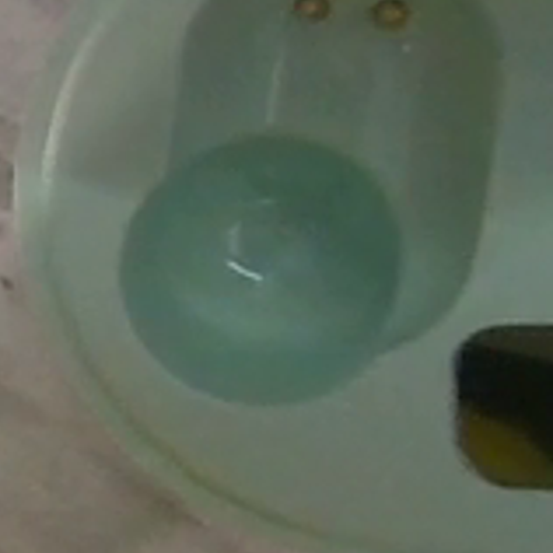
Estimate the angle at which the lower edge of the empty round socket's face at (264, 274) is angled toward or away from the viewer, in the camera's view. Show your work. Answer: Normal (right, down, forward): x=-0.09, y=0.13, z=-0.99
Result: away from the viewer by 7°
